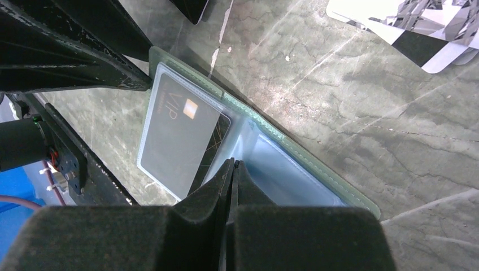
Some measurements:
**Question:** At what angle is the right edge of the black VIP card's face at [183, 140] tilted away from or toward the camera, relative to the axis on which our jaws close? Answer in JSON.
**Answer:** {"direction": "toward", "degrees": 29}

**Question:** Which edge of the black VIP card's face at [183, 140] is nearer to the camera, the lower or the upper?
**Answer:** upper

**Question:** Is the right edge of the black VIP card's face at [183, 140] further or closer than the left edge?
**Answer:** closer

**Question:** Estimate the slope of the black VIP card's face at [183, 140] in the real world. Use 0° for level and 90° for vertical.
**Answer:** 6°

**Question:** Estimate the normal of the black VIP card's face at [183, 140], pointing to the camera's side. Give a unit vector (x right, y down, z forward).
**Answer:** (-0.50, 0.30, -0.81)

